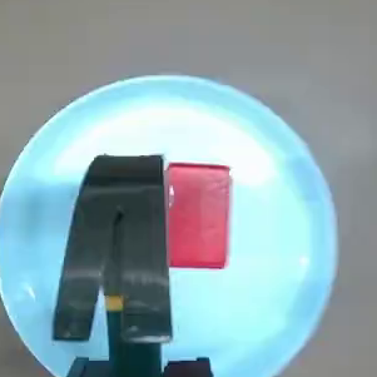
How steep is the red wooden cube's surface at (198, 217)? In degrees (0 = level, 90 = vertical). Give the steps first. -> Normal (right, down, forward): [0.12, -0.03, -0.99]
Up: [0.10, -0.01, -1.00]
Result: 2 degrees
